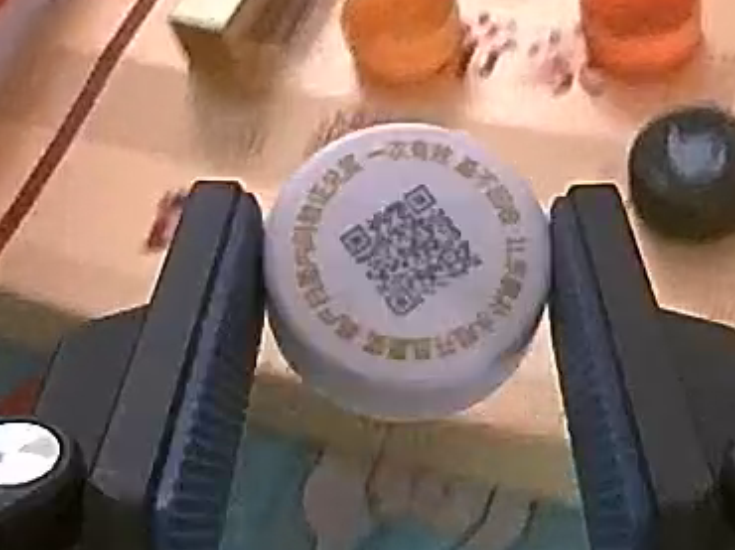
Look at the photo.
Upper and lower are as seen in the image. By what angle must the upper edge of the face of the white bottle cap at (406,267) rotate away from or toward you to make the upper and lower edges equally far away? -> turn it 17° toward me
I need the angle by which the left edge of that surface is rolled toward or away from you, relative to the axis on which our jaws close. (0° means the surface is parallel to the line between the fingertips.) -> 4° away
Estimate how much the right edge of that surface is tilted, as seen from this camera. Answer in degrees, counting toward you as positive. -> 4
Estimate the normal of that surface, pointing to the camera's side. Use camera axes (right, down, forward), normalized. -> (-0.10, -0.28, -0.95)
